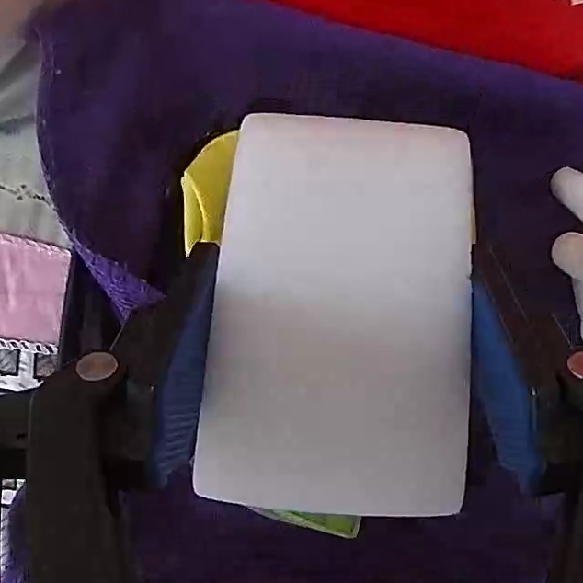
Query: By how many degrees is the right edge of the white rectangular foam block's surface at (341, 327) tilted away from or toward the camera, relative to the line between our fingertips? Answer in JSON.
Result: {"direction": "away", "degrees": 1}
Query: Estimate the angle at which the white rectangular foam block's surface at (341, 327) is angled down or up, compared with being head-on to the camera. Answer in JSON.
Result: {"direction": "up", "degrees": 2}
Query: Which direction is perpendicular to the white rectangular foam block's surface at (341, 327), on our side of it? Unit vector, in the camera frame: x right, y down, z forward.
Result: [-0.06, -0.10, -0.99]
